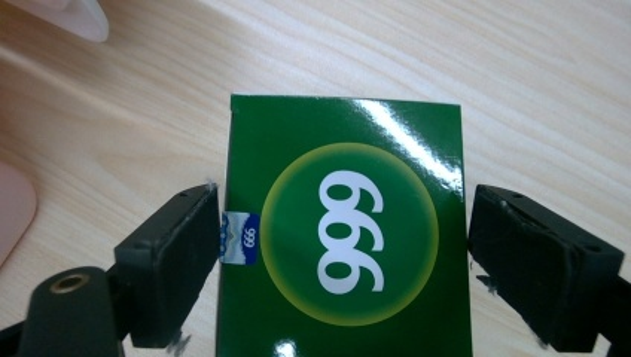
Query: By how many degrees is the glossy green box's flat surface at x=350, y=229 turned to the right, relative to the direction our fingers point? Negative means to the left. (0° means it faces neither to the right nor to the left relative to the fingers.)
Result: 2
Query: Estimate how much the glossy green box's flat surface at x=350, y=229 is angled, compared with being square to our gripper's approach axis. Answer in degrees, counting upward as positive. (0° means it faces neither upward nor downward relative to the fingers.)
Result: 26
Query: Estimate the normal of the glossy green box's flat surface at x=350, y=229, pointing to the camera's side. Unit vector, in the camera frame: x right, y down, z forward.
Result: (0.04, -0.14, -0.99)
